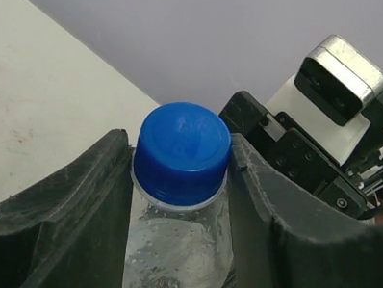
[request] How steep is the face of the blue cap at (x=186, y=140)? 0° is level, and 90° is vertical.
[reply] 28°
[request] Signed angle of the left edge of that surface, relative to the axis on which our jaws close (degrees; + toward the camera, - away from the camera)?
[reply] 9
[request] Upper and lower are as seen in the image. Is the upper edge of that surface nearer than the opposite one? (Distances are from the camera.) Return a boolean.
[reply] false
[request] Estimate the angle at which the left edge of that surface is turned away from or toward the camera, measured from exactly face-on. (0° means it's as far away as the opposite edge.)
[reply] 11° toward
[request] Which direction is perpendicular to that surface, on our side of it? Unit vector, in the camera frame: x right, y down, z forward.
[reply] x=0.16, y=-0.59, z=-0.79
